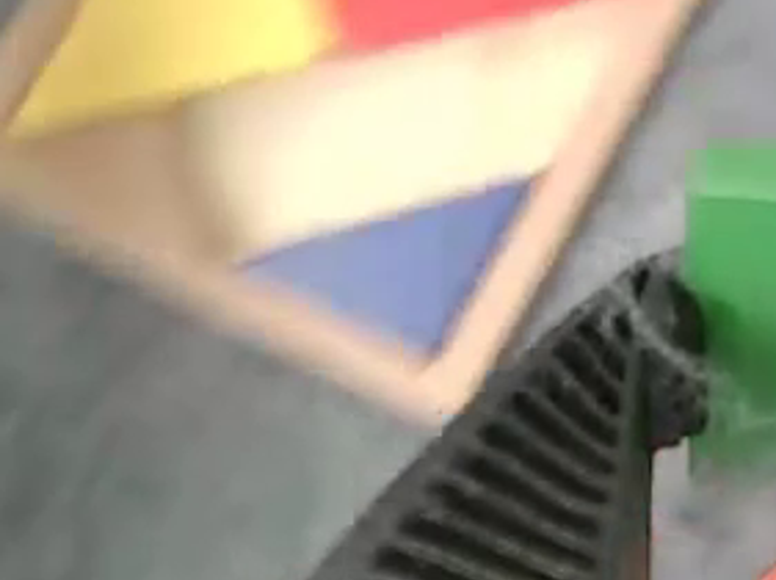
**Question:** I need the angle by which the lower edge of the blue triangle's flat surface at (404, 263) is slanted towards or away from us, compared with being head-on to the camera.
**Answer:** 1 degree away

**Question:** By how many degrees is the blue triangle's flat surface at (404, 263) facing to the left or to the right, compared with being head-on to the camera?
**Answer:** 12 degrees left

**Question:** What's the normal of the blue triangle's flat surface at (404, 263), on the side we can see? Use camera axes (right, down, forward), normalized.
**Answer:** (-0.23, 0.04, -0.97)

